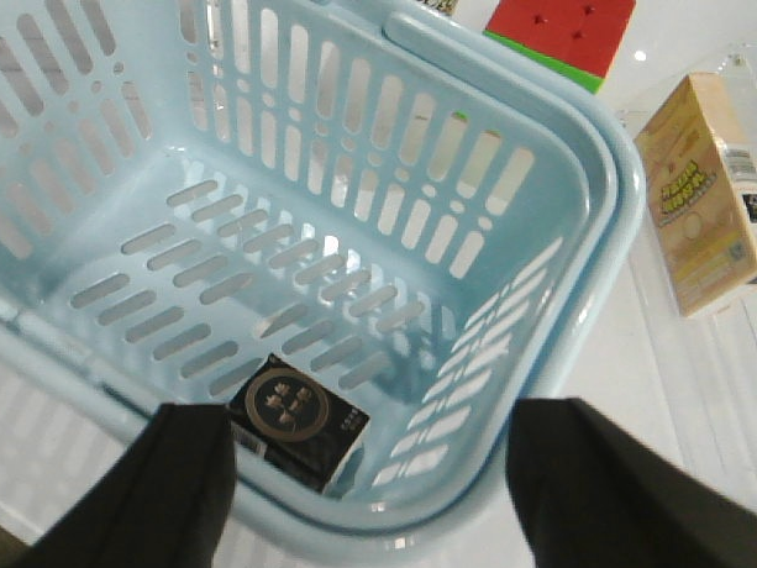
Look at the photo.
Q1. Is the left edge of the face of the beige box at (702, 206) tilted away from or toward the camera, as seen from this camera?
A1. away from the camera

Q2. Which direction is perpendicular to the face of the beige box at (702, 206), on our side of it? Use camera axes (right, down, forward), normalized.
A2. [-0.99, 0.01, -0.16]

